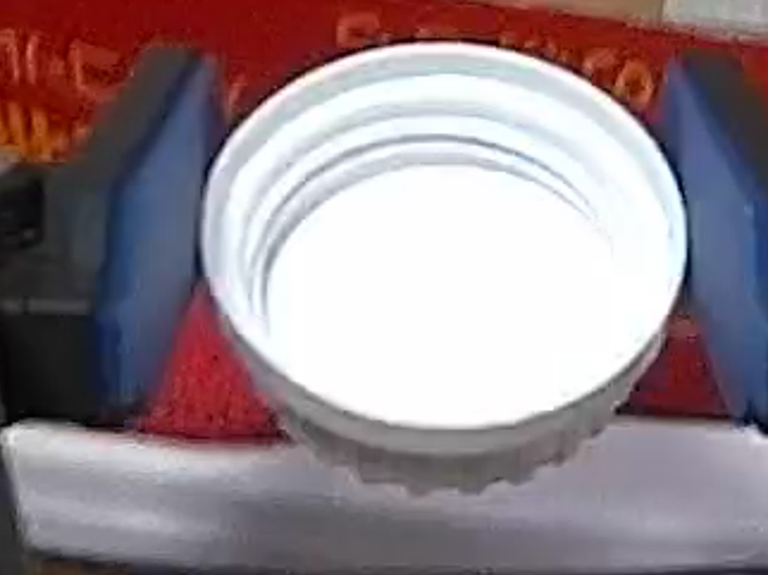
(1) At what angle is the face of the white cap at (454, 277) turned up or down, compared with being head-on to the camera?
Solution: 17 deg up
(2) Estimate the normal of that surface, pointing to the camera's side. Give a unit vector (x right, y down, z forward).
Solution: x=-0.02, y=-0.29, z=-0.96
